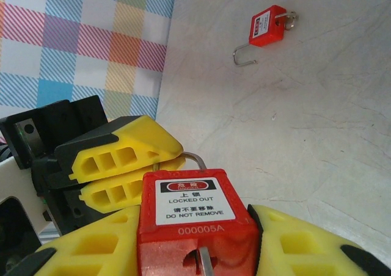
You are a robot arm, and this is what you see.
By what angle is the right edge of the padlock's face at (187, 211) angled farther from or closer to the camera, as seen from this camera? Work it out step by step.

Normal (right, down, forward): [0.02, -0.92, -0.39]
Result: 0°

